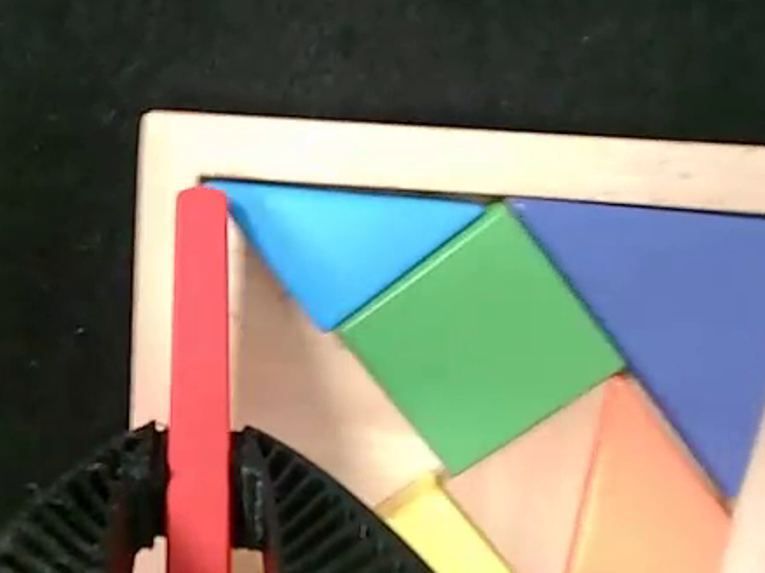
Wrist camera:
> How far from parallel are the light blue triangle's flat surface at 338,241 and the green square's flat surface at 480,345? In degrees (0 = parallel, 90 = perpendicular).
2 degrees.
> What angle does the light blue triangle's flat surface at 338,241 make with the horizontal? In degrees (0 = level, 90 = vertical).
2 degrees.
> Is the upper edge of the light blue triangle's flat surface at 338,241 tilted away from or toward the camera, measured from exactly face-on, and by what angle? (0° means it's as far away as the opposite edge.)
Toward by 6 degrees.
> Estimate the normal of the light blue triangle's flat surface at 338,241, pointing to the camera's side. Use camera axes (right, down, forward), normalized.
[0.02, 0.17, -0.99]
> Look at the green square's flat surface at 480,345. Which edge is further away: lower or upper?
Lower.
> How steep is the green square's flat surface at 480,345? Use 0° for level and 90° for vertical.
1 degree.
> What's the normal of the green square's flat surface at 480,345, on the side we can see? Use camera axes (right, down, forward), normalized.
[-0.01, 0.16, -0.99]
